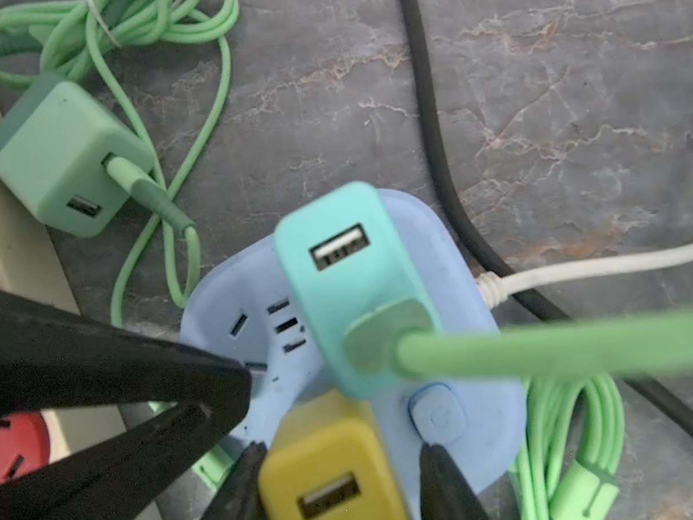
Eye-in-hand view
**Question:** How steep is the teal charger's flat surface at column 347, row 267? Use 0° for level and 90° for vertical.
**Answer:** 2 deg.

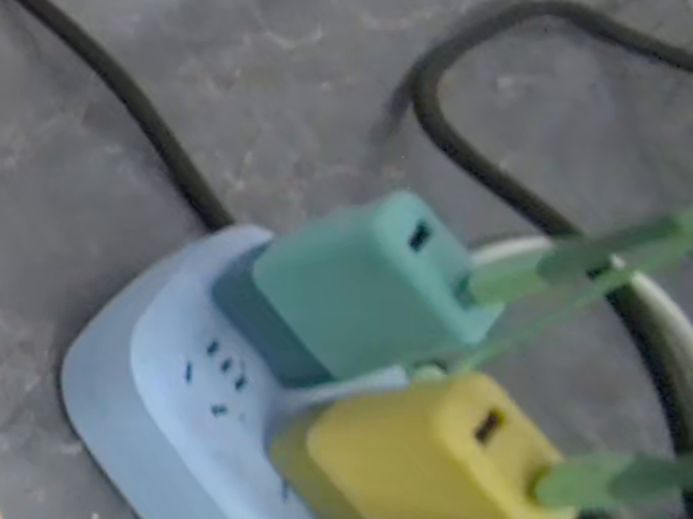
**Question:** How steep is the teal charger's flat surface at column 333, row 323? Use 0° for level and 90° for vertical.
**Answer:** 90 deg.

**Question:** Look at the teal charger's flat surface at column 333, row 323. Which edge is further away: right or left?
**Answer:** The left edge.

